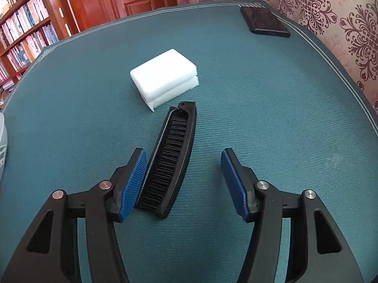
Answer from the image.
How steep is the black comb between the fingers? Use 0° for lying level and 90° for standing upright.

2 deg

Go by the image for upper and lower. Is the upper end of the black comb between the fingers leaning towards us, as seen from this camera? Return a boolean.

false

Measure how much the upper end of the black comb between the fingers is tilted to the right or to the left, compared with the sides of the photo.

to the right by 17 deg

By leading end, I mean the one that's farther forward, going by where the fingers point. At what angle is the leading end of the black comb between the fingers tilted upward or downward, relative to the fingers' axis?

upward by 39 deg

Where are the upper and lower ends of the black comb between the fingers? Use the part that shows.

(187, 99) and (152, 215)

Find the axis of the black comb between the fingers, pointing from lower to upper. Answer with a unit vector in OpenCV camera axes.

(0.22, -0.88, 0.42)

